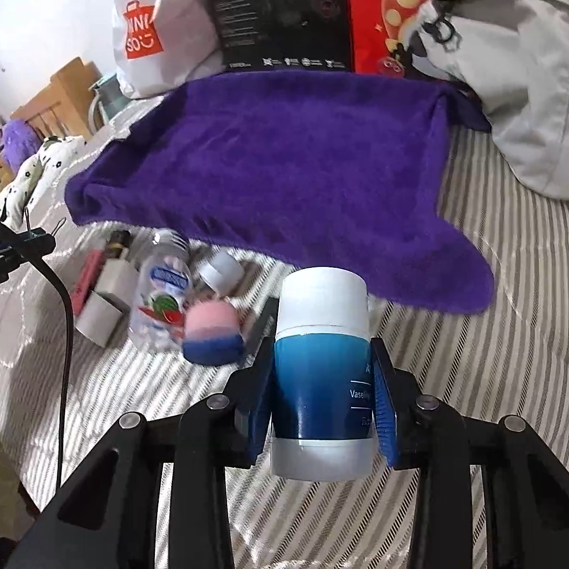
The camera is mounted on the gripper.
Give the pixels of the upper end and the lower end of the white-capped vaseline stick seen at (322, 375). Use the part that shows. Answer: (321, 268) and (323, 481)
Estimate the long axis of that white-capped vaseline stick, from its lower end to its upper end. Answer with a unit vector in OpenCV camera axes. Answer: [0.05, -0.91, 0.41]
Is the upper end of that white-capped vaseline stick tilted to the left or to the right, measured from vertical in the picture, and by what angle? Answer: 0 degrees
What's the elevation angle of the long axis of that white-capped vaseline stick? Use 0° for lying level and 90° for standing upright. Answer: 2 degrees
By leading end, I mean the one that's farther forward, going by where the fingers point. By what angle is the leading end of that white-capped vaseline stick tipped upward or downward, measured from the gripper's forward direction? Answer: 48 degrees up
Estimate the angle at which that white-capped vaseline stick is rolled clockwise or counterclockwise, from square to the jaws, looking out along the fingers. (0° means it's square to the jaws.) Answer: 1 degree CCW
